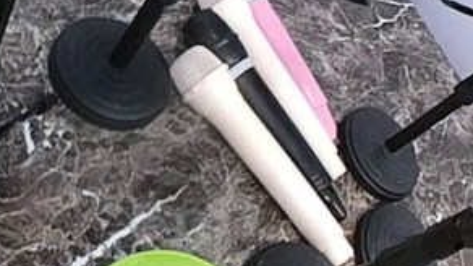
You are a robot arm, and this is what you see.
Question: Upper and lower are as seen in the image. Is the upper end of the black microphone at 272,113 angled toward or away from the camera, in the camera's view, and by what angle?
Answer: 0 deg.

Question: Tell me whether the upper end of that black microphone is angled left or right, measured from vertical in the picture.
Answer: Left.

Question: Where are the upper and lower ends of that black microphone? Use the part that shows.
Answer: 198,10 and 344,218

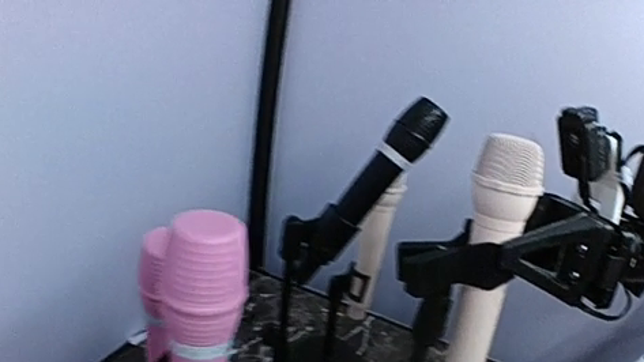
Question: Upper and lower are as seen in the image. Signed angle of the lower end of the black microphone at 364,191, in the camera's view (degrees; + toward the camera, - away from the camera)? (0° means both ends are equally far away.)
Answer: -9

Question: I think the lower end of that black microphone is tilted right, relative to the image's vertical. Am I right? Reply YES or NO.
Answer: NO

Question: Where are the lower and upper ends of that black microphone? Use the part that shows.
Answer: 295,280 and 436,105

